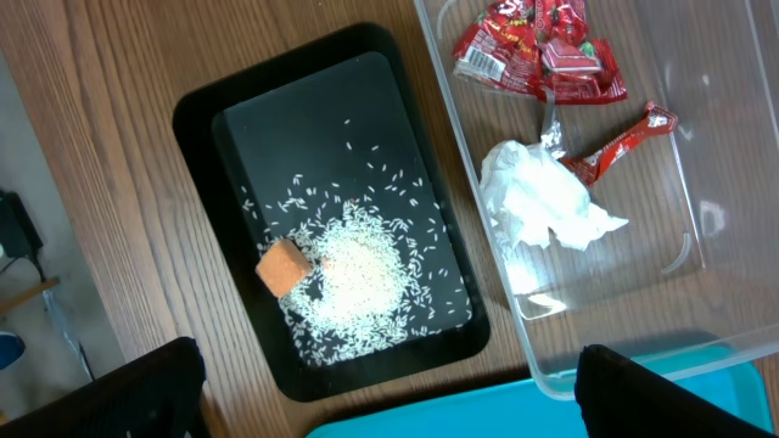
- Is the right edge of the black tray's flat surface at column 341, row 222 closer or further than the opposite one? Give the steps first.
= Normal (right, down, forward): [-0.08, 0.14, -0.99]
Result: closer
